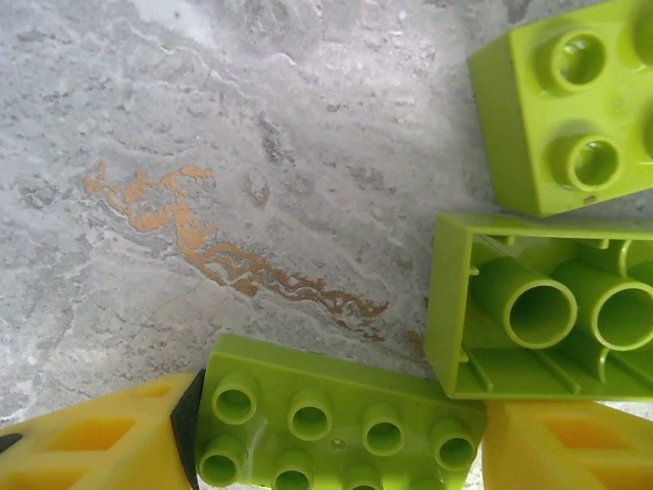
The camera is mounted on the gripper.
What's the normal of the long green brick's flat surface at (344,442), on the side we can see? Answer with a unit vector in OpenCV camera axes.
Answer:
[-0.02, 0.07, -1.00]
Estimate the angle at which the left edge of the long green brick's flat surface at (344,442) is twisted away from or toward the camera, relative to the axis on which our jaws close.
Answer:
toward the camera by 1 degree
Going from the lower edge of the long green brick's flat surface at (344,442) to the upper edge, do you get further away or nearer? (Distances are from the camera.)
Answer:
nearer
